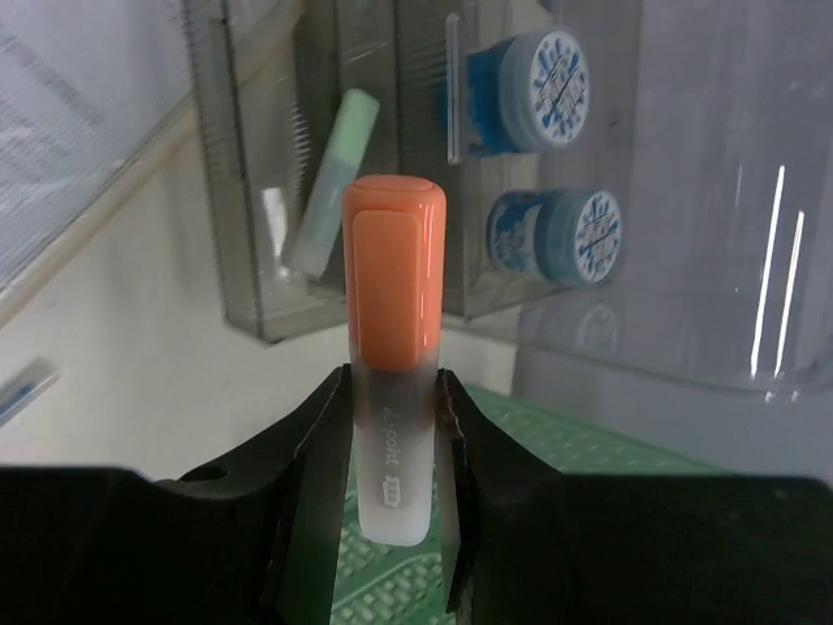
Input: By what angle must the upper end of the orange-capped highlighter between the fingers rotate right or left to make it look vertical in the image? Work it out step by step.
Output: Ends: upper (396, 176); lower (394, 545)
Result: 0 deg
